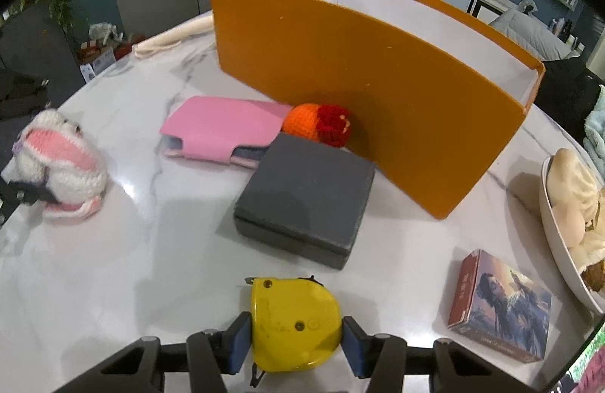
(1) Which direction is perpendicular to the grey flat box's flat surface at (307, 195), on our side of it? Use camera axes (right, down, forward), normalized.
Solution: [0.06, -0.56, -0.83]
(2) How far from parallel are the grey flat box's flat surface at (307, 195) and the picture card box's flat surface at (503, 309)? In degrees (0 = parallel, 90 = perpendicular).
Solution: 1 deg
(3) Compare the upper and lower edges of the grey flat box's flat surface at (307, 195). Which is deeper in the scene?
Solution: upper
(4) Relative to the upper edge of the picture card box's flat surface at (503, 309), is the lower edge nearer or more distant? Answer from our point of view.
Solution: nearer
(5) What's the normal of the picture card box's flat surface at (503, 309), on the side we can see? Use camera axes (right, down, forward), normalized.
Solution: [0.05, -0.57, -0.82]
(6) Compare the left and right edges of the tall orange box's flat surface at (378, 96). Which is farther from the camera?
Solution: left
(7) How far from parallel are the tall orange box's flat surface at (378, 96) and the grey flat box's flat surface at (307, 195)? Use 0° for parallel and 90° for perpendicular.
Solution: 88 deg
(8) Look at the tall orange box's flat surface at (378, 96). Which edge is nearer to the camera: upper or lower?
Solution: upper
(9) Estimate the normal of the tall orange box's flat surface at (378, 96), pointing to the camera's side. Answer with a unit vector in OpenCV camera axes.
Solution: [-0.70, 0.55, -0.46]
